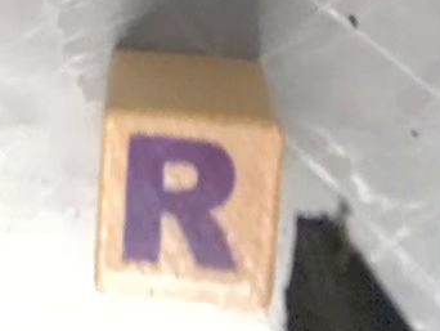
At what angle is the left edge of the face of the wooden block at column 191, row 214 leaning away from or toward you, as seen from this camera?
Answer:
toward by 4°
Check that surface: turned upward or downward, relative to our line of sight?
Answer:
down
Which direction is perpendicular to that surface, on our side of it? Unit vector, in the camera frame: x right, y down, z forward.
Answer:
(0.09, 0.39, -0.92)
